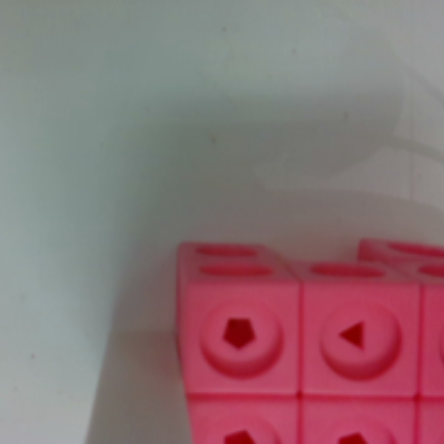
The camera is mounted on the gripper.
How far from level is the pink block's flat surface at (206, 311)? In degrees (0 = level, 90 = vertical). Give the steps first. Normal (right, down, forward): (0.12, 0.10, -0.99)
Up: (0.14, 0.13, -0.98)
Result: 2°
